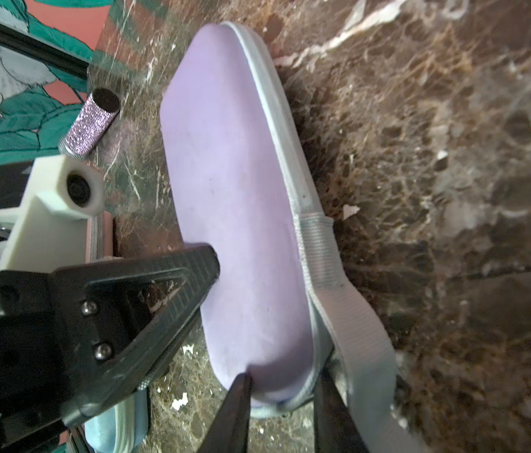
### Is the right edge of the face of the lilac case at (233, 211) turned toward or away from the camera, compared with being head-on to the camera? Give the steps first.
Normal (right, down, forward): [-0.72, 0.01, -0.69]
Result: toward

